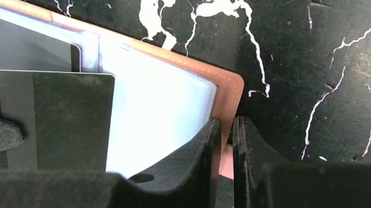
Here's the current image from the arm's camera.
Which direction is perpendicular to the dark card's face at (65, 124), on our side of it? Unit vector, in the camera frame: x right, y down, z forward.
(0.32, 0.58, -0.75)

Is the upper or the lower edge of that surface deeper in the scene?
lower

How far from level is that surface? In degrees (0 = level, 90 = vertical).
42°

